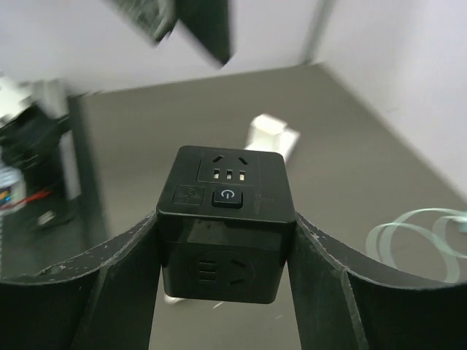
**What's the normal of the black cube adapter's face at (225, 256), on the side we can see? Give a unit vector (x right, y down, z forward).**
x=-0.03, y=0.54, z=-0.84

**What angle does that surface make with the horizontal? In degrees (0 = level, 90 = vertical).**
73 deg.

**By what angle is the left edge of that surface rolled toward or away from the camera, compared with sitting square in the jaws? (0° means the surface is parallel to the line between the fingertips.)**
2 deg away from the camera.

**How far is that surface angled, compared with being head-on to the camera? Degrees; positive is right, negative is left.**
-4

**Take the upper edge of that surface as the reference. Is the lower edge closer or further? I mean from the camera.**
Further.

